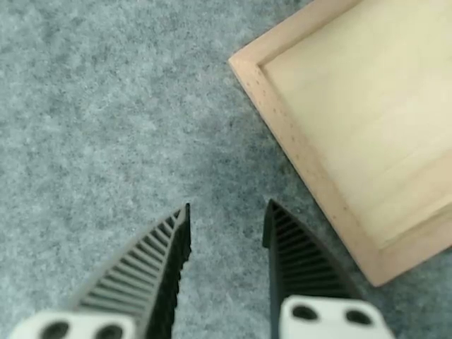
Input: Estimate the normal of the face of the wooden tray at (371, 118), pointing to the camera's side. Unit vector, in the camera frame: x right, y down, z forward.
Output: (-0.09, -0.01, -1.00)
